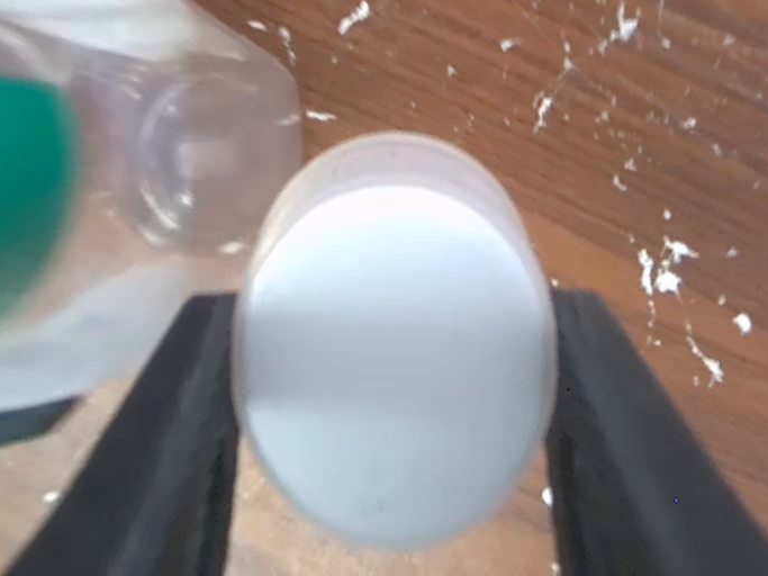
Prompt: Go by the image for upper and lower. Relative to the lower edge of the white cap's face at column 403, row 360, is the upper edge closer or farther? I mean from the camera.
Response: closer

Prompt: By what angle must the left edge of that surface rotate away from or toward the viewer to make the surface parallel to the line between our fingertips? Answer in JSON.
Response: {"turn": "none", "degrees": 0}

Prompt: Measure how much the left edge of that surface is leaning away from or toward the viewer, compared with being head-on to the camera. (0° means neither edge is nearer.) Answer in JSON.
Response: {"direction": "toward", "degrees": 3}

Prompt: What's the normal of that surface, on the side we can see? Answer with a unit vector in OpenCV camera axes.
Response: x=0.03, y=0.39, z=-0.92

